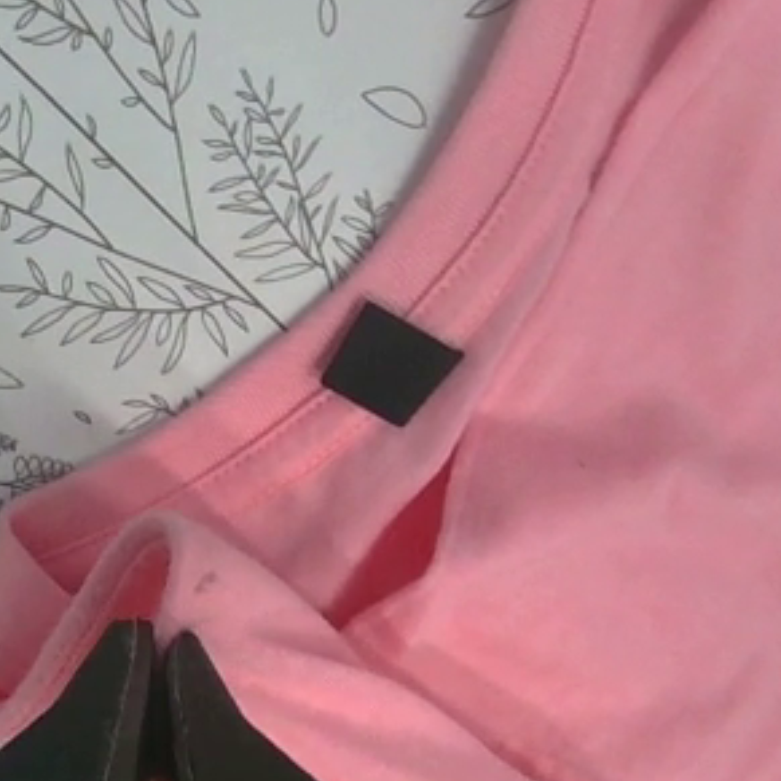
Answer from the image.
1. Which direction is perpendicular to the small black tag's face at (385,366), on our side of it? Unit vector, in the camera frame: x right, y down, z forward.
[0.34, 0.31, -0.89]
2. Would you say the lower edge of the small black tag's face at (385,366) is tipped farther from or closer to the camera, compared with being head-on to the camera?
Farther.
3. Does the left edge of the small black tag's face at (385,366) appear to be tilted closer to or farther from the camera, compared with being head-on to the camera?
Closer.
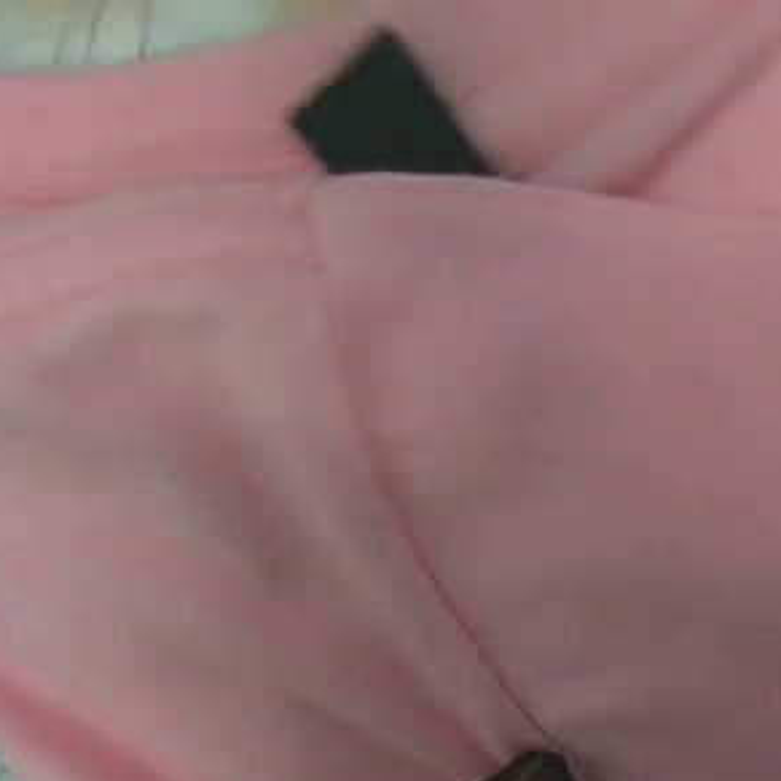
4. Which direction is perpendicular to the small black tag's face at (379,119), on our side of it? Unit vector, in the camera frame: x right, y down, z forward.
[-0.32, 0.17, -0.93]
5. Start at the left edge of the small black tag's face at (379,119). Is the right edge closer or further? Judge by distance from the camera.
Closer.
